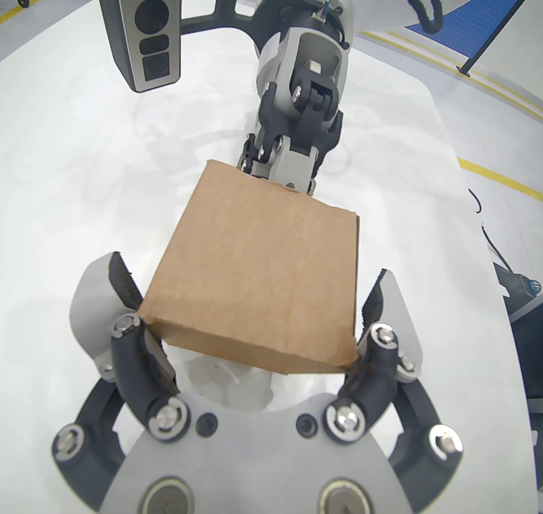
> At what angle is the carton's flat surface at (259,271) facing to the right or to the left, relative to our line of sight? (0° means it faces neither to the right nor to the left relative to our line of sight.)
Right by 13°
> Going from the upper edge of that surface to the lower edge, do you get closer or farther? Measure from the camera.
Closer
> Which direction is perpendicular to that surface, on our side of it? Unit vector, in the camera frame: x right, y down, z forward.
x=0.26, y=-0.45, z=-0.86
